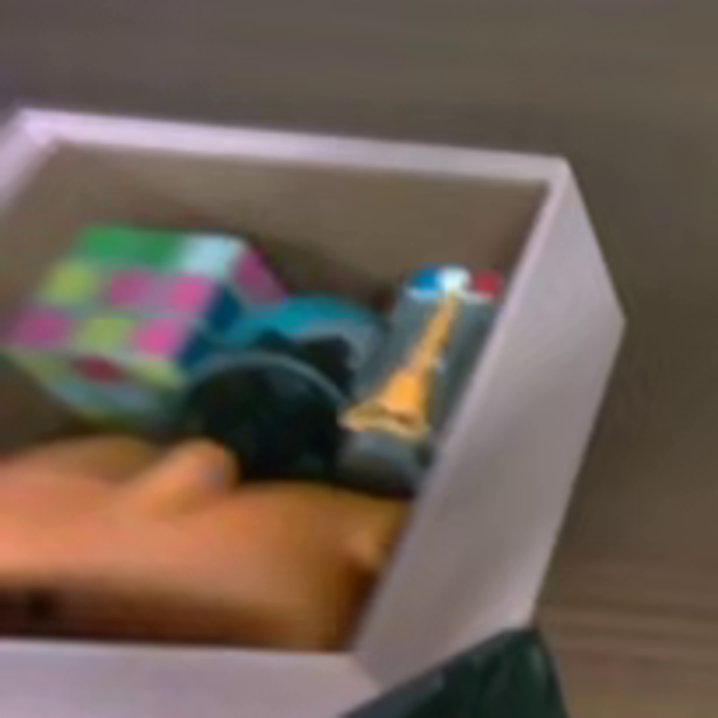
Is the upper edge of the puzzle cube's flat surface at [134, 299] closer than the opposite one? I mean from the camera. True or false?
False
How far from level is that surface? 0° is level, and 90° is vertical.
10 degrees
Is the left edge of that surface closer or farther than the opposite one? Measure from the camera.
Farther
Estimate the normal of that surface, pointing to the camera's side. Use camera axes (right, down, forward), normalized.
(-0.22, -0.48, -0.85)
